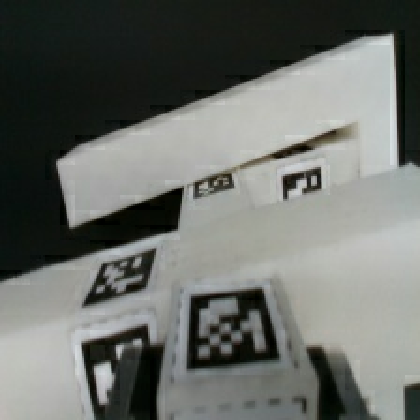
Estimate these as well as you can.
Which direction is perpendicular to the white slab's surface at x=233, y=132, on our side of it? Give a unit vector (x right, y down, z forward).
(0.02, 0.26, -0.97)
